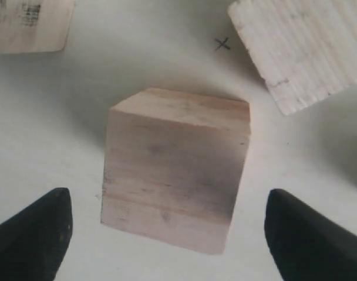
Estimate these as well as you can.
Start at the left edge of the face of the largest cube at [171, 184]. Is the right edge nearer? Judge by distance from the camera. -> yes
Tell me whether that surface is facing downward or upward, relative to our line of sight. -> downward
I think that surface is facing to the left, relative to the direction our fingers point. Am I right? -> yes
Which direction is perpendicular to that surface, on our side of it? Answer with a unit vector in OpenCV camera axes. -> x=-0.22, y=0.31, z=-0.92
